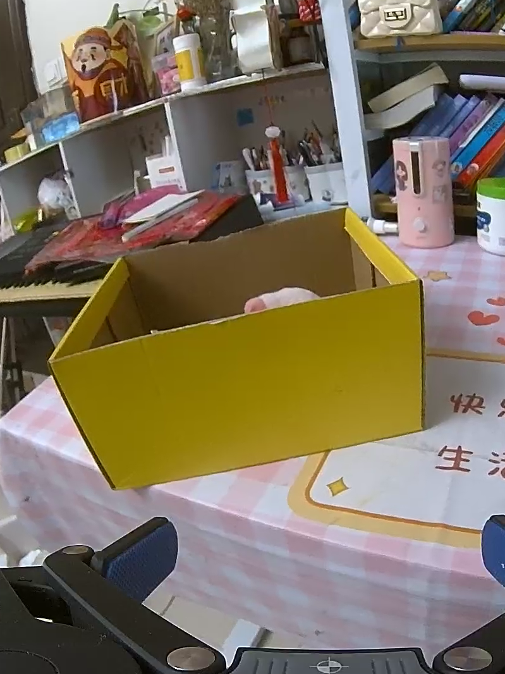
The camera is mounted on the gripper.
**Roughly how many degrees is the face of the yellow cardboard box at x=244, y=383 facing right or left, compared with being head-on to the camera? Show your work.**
Normal (right, down, forward): [0.04, 0.46, -0.88]
Result: 2° right

